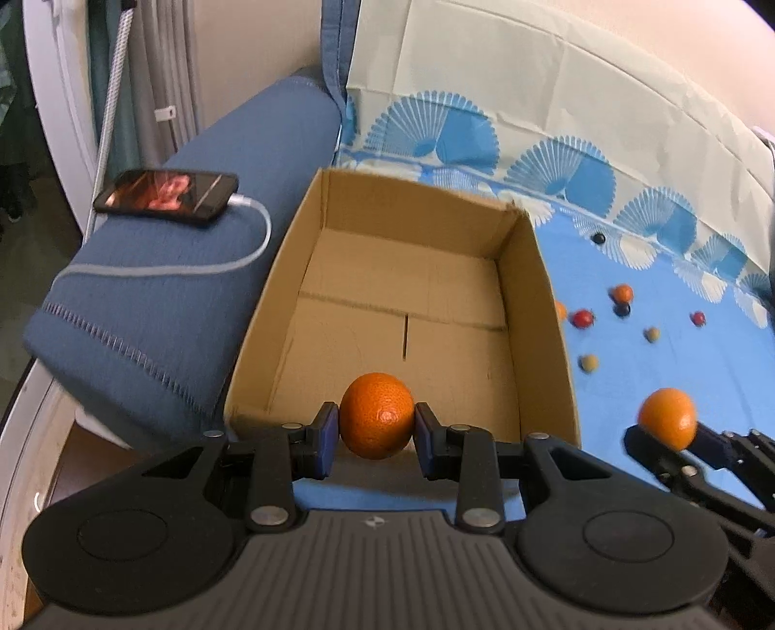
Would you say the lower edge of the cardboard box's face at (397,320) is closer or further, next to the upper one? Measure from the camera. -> closer
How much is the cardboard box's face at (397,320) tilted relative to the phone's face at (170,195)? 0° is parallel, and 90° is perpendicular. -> 3°
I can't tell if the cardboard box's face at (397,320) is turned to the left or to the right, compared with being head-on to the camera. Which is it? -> to the right
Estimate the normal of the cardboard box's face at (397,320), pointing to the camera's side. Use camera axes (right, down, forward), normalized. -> x=0.15, y=-0.60, z=-0.79
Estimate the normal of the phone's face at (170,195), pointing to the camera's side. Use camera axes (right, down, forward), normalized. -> x=0.20, y=-0.58, z=-0.79
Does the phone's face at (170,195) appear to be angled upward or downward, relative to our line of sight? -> upward
